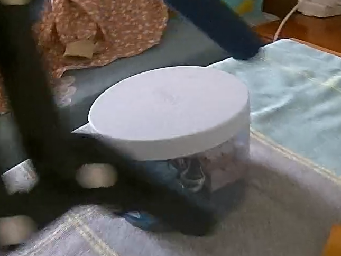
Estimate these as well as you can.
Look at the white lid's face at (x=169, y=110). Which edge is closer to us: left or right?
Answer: the right edge
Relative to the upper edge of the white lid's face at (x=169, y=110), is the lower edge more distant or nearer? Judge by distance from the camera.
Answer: nearer
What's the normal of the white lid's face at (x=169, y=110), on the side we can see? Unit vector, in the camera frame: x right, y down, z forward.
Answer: x=-0.14, y=-0.84, z=-0.52
